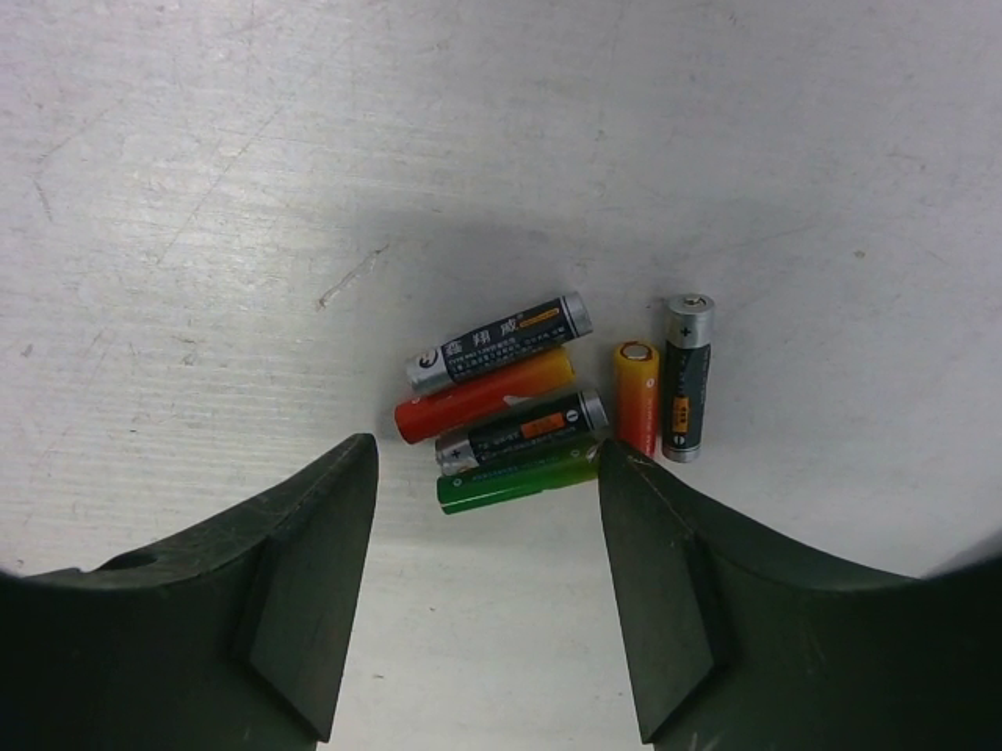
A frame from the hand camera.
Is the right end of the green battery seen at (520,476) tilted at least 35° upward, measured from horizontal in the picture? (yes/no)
no
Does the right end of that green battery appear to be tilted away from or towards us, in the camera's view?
towards us
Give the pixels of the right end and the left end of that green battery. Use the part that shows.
(602,453) and (438,498)
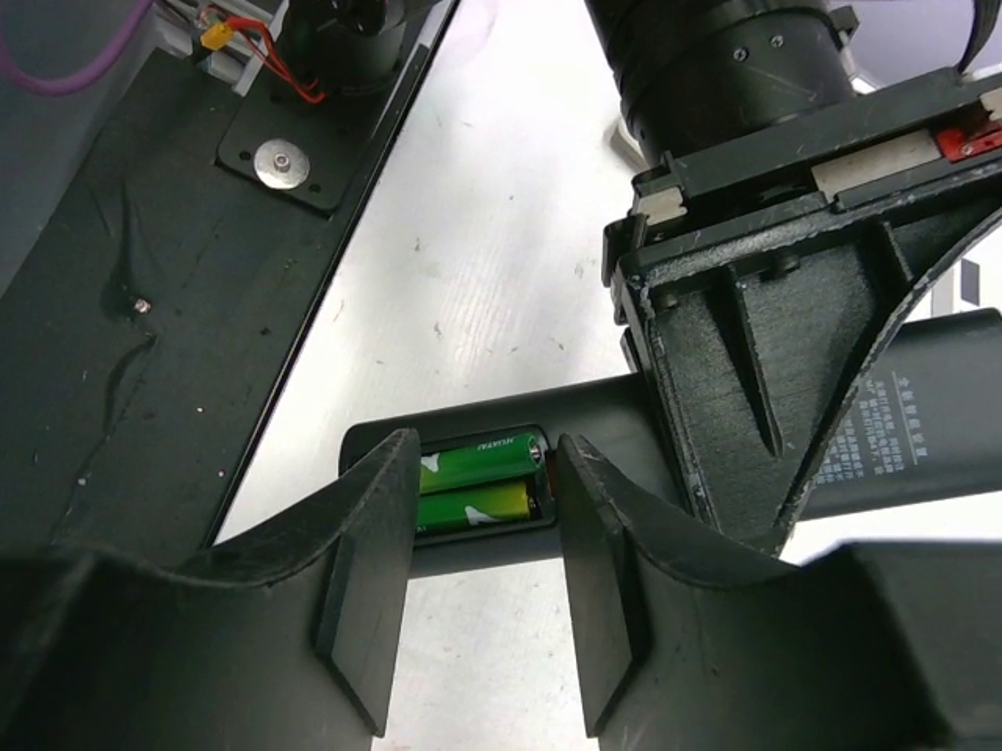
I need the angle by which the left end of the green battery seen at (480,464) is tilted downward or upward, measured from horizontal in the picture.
downward by 10°
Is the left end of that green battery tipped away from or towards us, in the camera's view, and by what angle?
away from us by 12°
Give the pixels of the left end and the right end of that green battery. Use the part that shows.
(417,475) and (542,453)
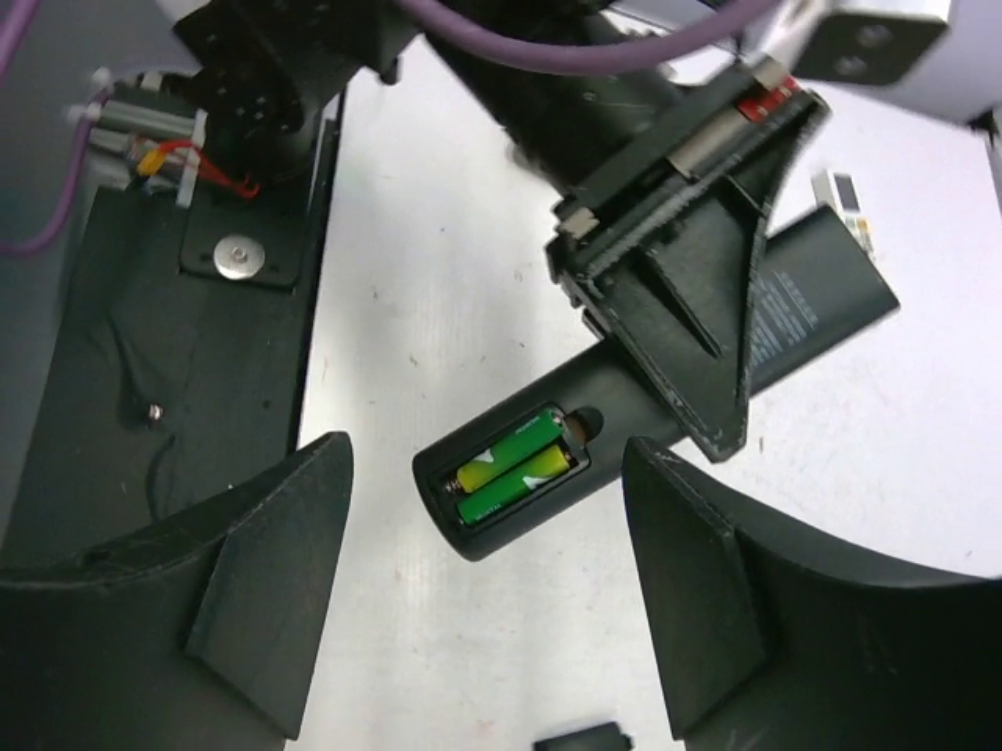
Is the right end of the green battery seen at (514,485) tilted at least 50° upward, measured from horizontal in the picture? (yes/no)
no
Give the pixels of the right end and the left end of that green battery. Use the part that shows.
(567,454) and (460,517)
